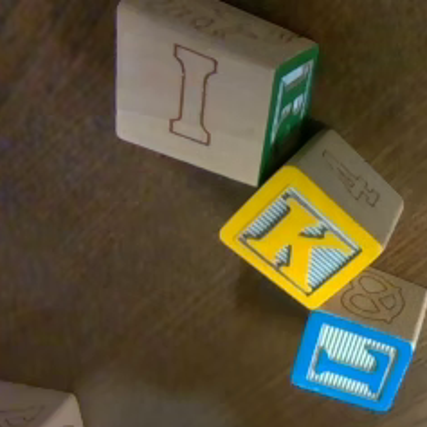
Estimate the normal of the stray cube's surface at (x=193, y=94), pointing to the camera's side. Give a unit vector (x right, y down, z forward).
[-0.40, 0.44, -0.80]
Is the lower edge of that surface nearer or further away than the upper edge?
further away
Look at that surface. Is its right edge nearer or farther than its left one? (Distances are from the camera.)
nearer
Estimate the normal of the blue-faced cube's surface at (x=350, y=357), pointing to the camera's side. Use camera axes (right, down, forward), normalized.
[-0.41, 0.42, -0.81]
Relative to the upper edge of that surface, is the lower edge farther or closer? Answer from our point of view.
farther
